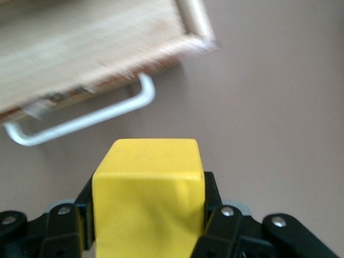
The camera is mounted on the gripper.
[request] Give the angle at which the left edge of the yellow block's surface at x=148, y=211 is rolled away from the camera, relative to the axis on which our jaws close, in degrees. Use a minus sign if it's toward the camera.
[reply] 0
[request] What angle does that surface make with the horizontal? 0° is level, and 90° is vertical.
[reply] 5 degrees
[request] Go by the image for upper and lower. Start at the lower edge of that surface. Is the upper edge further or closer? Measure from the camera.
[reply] Closer
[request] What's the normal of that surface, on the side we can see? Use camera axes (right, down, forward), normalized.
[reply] [0.00, 0.24, -0.97]
